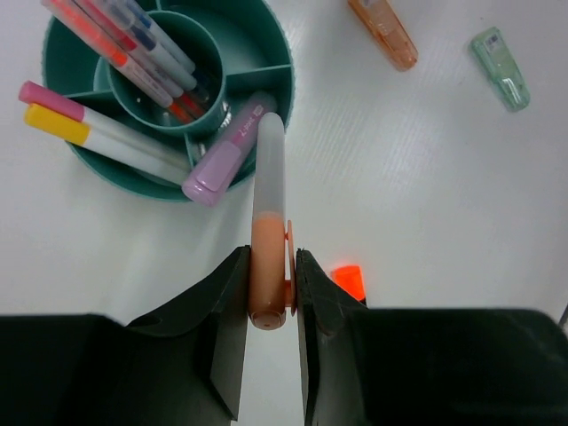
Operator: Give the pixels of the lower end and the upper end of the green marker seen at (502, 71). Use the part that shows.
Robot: (522, 109) and (481, 33)
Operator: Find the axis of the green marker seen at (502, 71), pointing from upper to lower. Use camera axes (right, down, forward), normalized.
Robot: (0.62, 0.74, 0.26)
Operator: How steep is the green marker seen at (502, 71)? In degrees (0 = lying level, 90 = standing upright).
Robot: 3 degrees
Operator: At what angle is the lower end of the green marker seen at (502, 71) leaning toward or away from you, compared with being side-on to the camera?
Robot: Away by 16 degrees
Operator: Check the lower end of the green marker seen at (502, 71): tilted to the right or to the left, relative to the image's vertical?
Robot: Right
